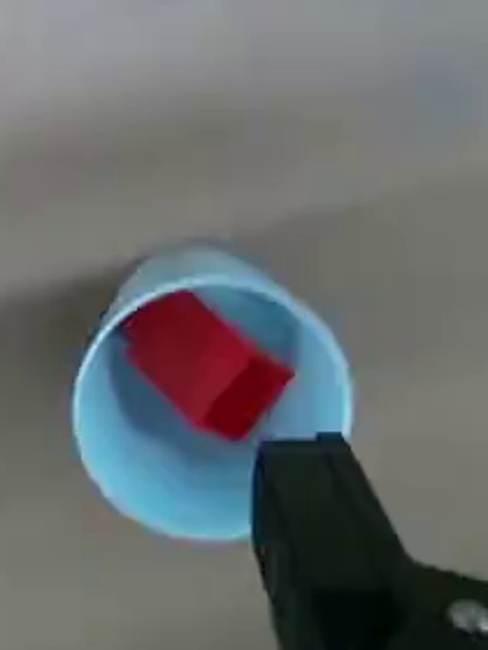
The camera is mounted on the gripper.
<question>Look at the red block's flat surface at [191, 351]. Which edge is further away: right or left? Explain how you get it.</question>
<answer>Normal (right, down, forward): x=-0.41, y=-0.11, z=-0.90
Result: Left.</answer>
